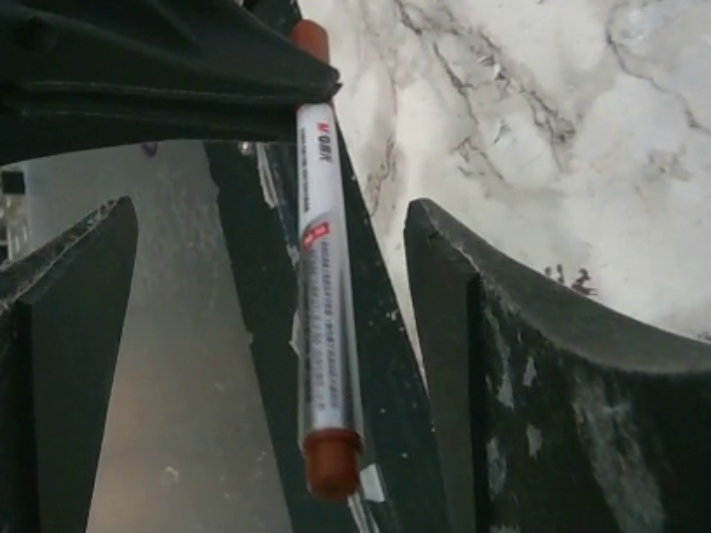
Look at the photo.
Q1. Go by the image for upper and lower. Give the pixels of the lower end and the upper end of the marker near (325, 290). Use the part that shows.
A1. (335, 500) and (315, 104)

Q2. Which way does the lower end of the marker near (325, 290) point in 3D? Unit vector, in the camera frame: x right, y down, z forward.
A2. (0.07, 0.77, -0.63)

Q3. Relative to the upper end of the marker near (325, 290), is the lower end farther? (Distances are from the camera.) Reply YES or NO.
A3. NO

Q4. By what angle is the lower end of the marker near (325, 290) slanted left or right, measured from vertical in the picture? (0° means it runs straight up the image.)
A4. Right by 3°

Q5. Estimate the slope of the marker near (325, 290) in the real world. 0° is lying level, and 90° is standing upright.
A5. 24°

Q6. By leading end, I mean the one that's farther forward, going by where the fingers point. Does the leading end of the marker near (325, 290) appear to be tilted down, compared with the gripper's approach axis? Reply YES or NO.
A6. YES

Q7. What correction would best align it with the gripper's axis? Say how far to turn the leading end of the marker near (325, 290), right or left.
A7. 0°

